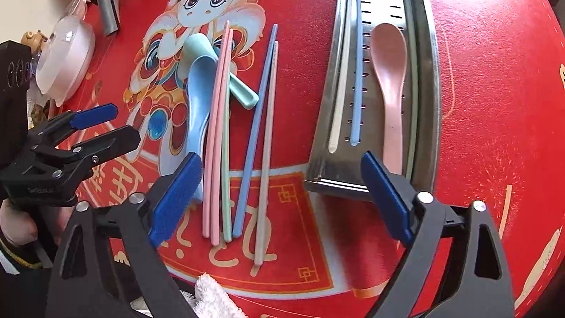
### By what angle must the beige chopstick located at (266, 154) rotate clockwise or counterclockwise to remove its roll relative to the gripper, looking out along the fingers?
turn it counterclockwise by 5 degrees

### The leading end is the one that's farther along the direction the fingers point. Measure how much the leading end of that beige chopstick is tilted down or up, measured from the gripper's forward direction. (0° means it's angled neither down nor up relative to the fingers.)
up by 55 degrees

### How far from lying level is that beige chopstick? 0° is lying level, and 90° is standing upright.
0 degrees

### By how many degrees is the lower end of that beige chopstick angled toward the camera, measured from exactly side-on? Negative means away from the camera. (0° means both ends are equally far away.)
6

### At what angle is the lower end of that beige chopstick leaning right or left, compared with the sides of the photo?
left by 5 degrees

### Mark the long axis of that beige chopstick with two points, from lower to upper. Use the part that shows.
(258, 265) and (276, 40)

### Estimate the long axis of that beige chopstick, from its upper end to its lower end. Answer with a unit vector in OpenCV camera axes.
(-0.07, 1.00, -0.06)

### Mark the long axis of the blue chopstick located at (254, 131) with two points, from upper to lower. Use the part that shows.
(276, 23) and (236, 238)

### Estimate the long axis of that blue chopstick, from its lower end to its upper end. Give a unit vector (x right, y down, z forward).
(0.15, -0.99, 0.03)

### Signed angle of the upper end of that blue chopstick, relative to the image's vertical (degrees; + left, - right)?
-10

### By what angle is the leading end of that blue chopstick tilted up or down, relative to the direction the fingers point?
up by 56 degrees

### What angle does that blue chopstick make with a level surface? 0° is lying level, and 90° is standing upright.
0 degrees

